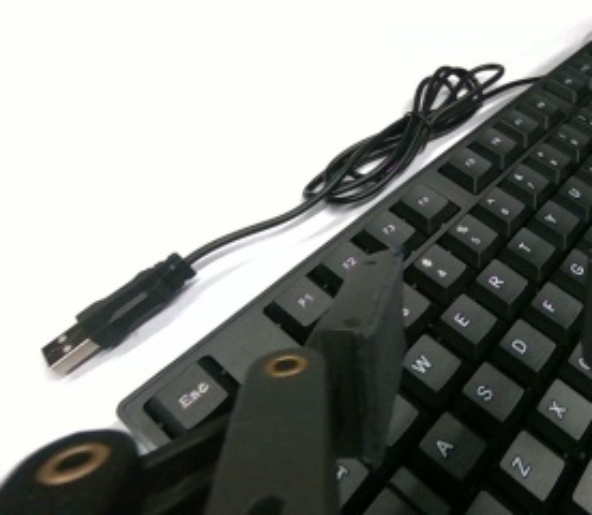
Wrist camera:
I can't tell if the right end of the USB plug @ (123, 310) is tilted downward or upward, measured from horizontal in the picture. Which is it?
upward

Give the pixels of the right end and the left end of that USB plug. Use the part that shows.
(186, 261) and (49, 367)

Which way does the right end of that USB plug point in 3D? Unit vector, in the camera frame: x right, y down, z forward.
x=0.72, y=-0.66, z=0.22

